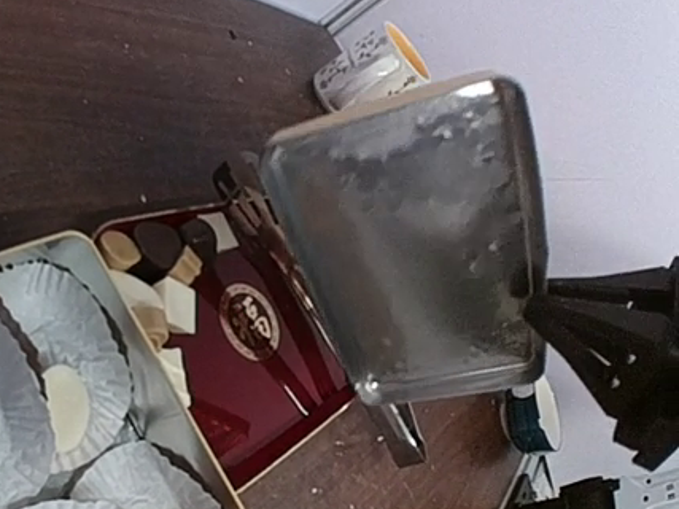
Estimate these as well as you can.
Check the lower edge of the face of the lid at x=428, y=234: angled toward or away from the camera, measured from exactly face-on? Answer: Away
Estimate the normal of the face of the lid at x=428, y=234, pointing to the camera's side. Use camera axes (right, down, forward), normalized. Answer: (-0.09, 0.57, -0.81)
